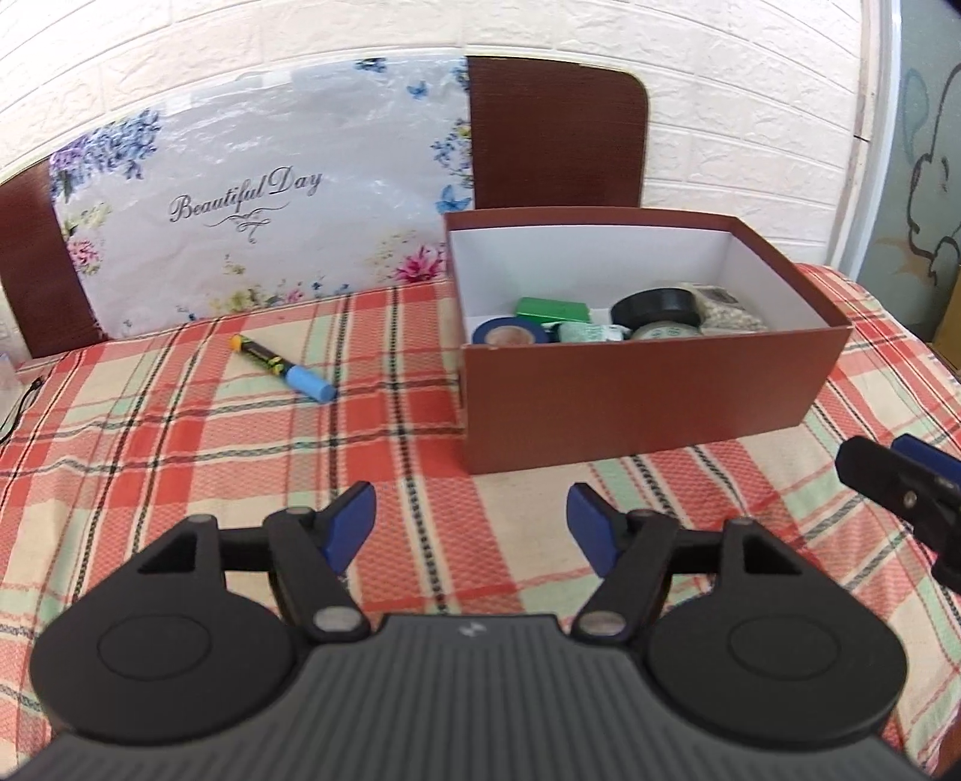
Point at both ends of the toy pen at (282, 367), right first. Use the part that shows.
(333, 398) and (232, 336)

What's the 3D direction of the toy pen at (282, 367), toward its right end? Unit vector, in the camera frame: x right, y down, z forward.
x=0.84, y=0.37, z=-0.40

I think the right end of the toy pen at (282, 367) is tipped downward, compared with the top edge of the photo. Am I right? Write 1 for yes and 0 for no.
1

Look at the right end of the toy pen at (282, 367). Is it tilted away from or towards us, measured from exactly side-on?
Towards

